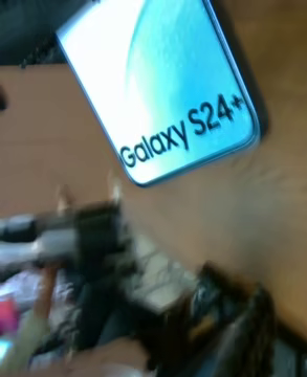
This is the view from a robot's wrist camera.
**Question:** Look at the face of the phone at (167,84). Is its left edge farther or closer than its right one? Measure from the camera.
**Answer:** Farther.

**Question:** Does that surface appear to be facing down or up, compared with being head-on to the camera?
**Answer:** Down.

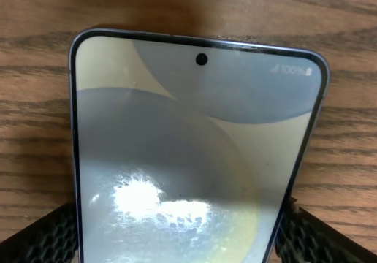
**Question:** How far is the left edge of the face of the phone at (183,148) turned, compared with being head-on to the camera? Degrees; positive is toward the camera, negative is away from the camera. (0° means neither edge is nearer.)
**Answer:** 3

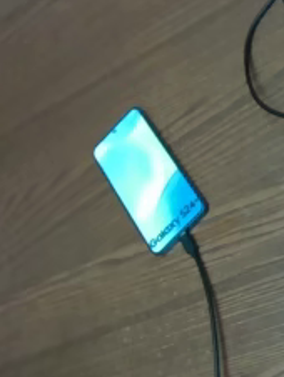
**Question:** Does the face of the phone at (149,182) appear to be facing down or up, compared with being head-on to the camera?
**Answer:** Up.

